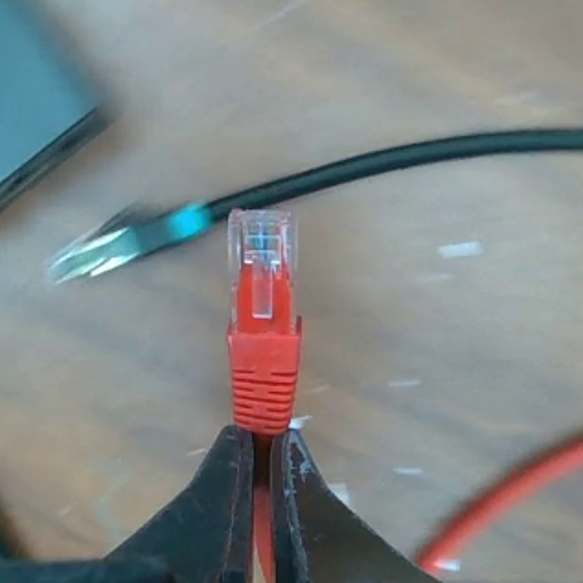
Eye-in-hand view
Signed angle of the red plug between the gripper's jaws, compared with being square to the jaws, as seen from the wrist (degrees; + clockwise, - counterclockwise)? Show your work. Ends: upper <263, 210>; lower <265, 435>
Axis, lower to upper (right, down, forward): [0.01, -0.95, -0.32]
Fingers: [-0.02, -0.71, 0.70]
Result: 0
